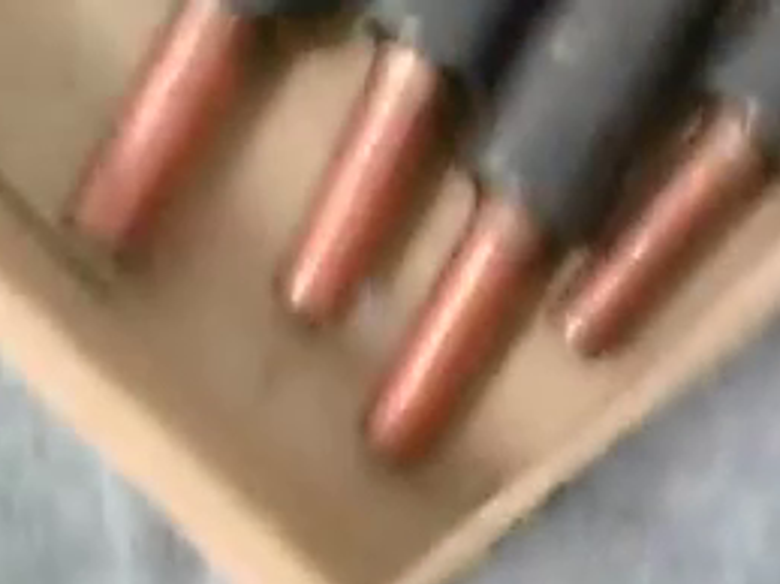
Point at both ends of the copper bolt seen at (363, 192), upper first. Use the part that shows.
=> (426, 59) and (303, 319)
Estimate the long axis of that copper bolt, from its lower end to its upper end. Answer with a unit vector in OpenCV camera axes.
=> x=0.46, y=-0.88, z=-0.07
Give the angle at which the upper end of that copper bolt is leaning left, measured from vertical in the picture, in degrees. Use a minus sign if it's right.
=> -25
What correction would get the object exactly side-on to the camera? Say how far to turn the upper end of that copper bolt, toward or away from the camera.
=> turn it away from the camera by 1°
